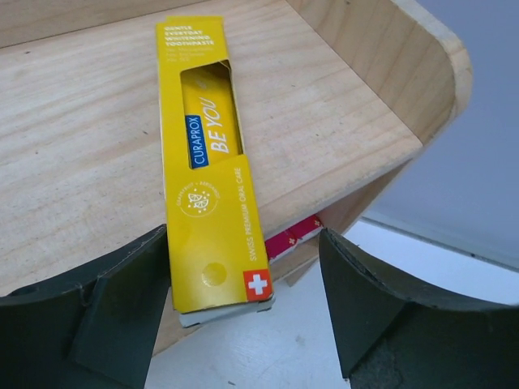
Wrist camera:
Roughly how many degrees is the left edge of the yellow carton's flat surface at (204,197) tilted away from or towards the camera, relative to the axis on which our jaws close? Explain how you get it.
Normal (right, down, forward): x=0.07, y=-0.48, z=-0.88
Line between the fingertips: x=1.00, y=0.01, z=-0.01
Result: towards the camera by 4°
